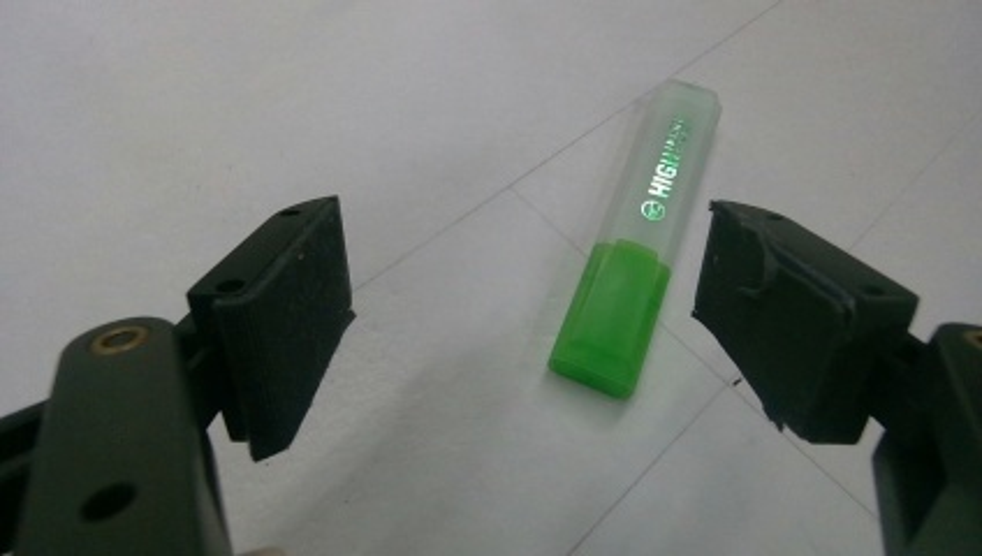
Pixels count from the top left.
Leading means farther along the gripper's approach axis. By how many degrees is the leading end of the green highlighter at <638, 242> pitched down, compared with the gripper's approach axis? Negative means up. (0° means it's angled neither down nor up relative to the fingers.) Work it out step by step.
Ends: upper <688, 83>; lower <592, 388>
Axis, lower to upper (right, down, forward): [0.38, -0.77, 0.51]
Fingers: [0.00, -0.30, 0.95]
Result: -39
